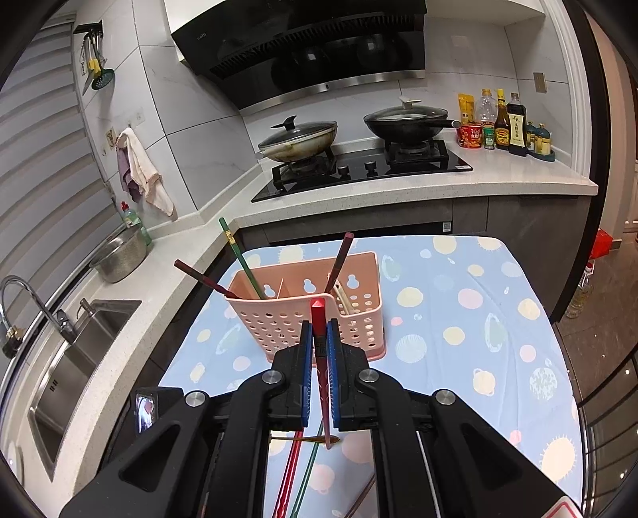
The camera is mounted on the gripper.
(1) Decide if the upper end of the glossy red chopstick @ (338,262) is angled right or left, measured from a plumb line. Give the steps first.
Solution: Ends: upper (350,232); lower (326,293)
Axis, lower to upper (right, down, forward): (0.22, -0.71, -0.67)
Up: (-0.24, -0.79, -0.57)
Result: right
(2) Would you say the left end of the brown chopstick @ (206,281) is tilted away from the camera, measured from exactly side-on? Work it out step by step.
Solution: Ends: left (174,262); right (239,299)
Axis, right to left (right, down, forward): (-0.59, -0.51, -0.63)
Result: no
